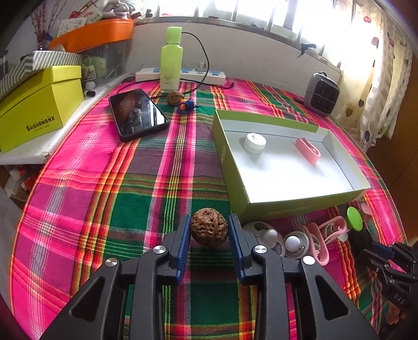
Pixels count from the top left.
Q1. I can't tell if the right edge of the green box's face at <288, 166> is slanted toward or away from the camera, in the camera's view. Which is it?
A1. away from the camera

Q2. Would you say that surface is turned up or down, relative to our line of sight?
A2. up

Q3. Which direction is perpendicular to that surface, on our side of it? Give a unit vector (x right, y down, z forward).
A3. (0.14, -0.66, -0.74)

